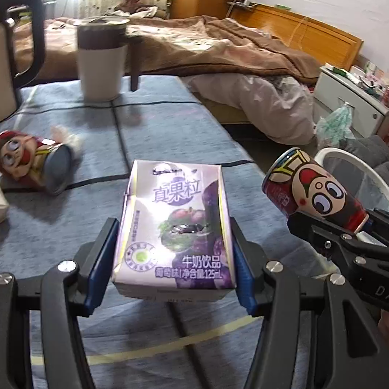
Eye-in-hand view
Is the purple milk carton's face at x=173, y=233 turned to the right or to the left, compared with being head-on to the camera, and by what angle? 4° right
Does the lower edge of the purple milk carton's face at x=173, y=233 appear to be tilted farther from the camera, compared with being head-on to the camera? No
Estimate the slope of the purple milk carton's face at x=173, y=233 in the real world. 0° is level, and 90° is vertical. 5°
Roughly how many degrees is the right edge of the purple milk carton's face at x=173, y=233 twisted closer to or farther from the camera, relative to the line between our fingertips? 2° farther
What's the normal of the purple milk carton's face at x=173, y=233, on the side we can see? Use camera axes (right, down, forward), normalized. x=0.13, y=-0.62, z=-0.78
